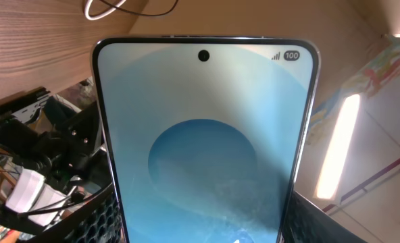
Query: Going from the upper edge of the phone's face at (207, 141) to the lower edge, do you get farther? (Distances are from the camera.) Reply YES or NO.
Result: YES
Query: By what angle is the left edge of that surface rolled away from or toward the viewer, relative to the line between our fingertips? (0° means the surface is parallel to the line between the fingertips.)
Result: 0 degrees.
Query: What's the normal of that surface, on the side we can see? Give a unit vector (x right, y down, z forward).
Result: x=-0.02, y=0.36, z=-0.93
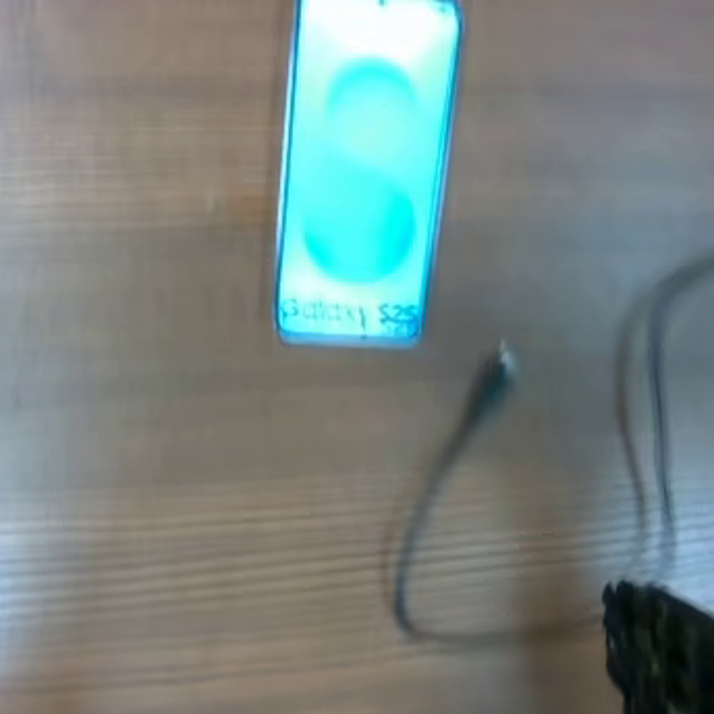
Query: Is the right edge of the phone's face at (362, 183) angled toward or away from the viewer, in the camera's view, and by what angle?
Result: 13 degrees away.
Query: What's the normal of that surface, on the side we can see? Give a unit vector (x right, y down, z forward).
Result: x=0.23, y=0.25, z=-0.94
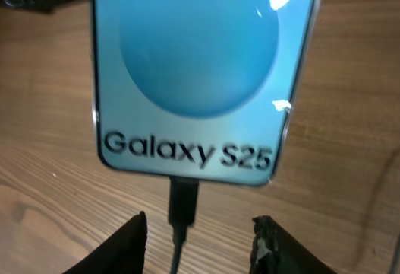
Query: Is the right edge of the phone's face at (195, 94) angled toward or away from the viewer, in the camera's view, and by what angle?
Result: 4 degrees toward.
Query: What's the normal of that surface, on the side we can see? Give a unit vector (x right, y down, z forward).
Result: x=-0.05, y=0.27, z=-0.96
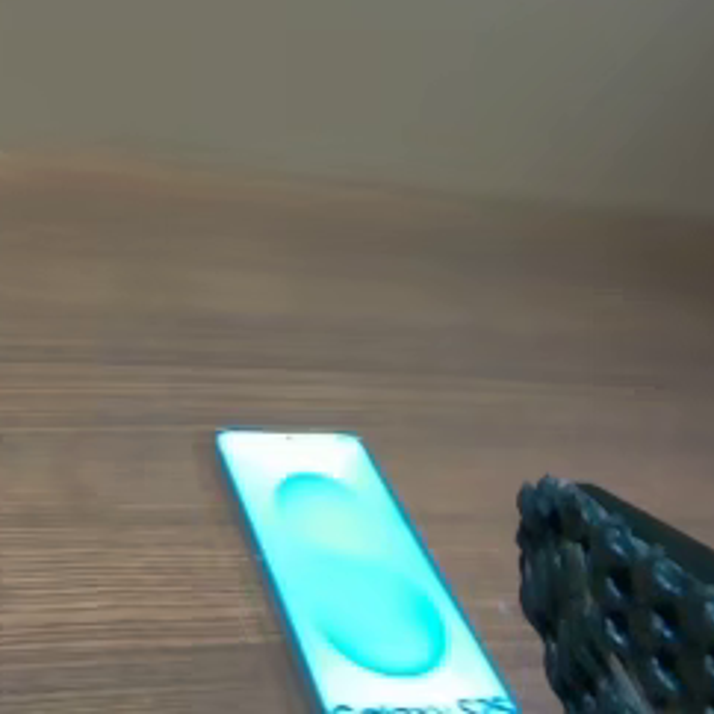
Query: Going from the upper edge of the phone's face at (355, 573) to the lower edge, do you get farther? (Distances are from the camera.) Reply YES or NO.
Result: NO
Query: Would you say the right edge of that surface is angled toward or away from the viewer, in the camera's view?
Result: Away.
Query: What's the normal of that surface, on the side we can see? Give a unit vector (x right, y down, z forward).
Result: x=0.30, y=-0.80, z=-0.51
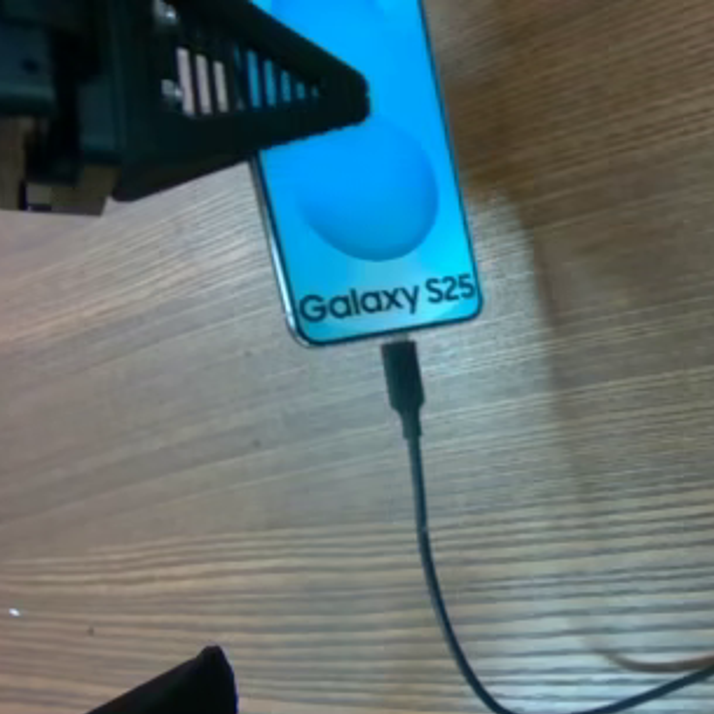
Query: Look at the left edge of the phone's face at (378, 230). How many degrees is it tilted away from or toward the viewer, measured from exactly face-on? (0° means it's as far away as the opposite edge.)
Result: 0 degrees.
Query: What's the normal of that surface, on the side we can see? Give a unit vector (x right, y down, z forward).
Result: x=-0.04, y=0.01, z=-1.00
